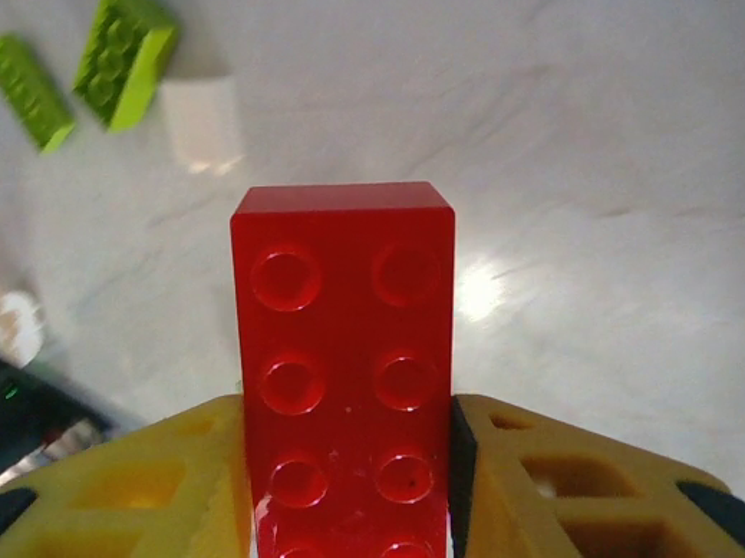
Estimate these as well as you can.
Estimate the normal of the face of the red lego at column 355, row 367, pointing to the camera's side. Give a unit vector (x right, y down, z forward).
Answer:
(0.07, 0.27, -0.96)
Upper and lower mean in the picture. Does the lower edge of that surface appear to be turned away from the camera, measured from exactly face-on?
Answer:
Yes.
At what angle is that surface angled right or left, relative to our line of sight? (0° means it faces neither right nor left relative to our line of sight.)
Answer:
Right by 2 deg.
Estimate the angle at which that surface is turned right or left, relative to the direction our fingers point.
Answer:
Right by 2 deg.
